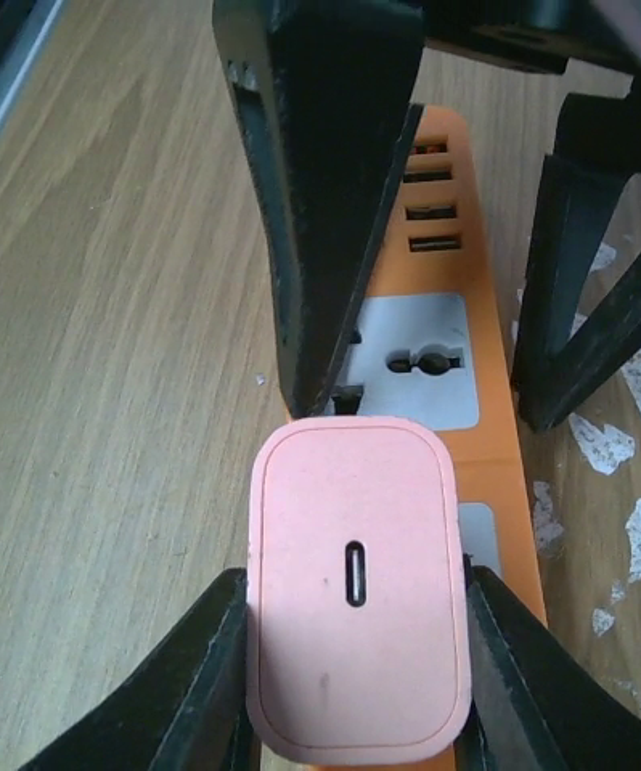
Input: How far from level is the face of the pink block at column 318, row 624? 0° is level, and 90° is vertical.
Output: 4 degrees
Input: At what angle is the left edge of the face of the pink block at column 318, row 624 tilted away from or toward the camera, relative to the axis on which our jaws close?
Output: 1 degree toward
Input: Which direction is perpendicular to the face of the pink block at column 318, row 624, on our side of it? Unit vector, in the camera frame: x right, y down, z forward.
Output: (-0.04, -0.37, -0.93)
